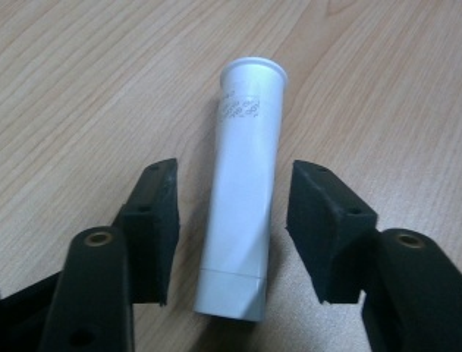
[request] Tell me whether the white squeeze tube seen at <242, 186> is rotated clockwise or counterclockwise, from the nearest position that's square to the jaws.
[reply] CW
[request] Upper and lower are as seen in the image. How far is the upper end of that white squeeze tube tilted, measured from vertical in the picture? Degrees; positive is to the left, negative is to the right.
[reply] -6
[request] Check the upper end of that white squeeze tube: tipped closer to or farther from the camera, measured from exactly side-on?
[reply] Farther
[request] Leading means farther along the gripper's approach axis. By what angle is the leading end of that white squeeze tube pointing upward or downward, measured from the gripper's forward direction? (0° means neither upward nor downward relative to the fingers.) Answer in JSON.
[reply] {"direction": "up", "degrees": 51}
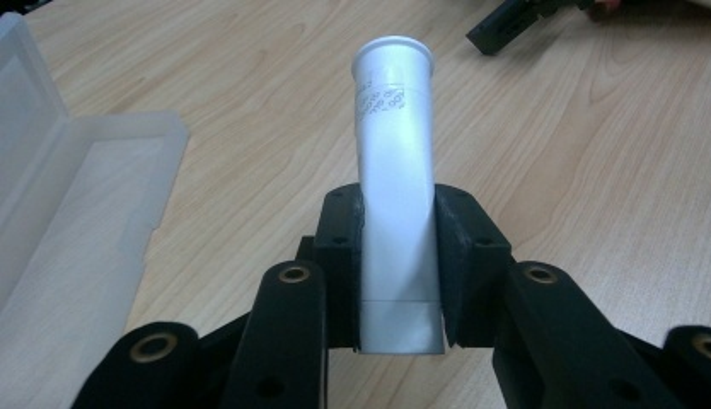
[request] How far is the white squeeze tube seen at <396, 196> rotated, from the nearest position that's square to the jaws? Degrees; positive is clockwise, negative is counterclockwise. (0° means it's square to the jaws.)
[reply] -2
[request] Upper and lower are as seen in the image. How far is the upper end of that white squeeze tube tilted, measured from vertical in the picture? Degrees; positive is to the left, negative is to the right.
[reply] 2
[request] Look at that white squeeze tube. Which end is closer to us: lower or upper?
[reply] Lower
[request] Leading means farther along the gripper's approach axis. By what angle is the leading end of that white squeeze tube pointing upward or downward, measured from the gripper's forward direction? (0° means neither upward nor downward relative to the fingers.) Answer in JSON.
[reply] {"direction": "up", "degrees": 57}
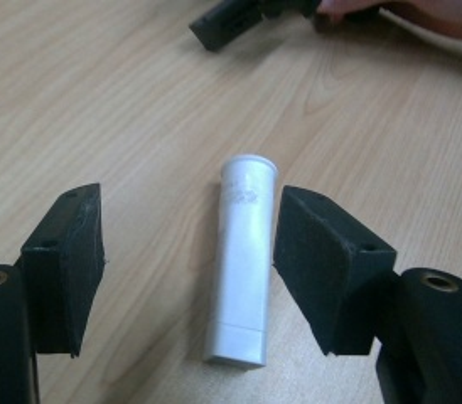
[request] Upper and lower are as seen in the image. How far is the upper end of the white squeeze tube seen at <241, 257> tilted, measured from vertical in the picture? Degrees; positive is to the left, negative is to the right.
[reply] -3
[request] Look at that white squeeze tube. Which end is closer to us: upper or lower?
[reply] Lower
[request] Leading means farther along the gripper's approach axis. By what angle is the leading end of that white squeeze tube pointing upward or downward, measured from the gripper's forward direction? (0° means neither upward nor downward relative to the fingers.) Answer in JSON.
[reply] {"direction": "up", "degrees": 43}
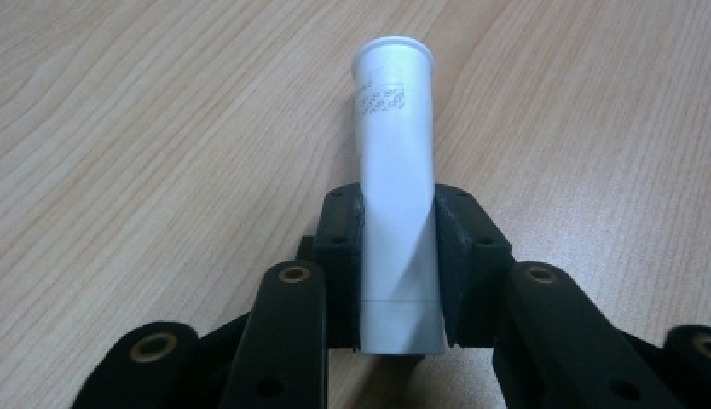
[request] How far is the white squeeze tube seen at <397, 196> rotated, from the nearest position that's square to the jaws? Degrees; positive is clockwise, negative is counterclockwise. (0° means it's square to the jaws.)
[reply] -2
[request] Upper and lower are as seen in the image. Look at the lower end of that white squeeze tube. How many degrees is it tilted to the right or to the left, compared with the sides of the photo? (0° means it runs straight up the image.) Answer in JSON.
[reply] {"direction": "right", "degrees": 2}
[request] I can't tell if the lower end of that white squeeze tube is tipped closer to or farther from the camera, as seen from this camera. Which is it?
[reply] Closer
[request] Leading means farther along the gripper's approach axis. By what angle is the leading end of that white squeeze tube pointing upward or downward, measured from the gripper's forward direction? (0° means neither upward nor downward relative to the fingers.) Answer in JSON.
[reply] {"direction": "up", "degrees": 63}
